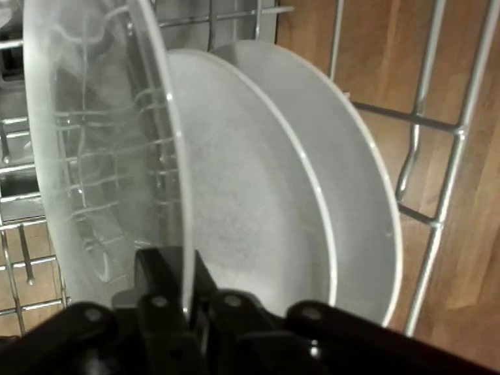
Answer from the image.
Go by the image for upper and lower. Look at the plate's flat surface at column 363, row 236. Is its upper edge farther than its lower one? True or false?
false

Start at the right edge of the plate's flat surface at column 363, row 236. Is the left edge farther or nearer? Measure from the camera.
farther

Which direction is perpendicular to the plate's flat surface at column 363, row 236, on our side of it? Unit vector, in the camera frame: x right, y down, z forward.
[-0.59, 0.27, -0.76]

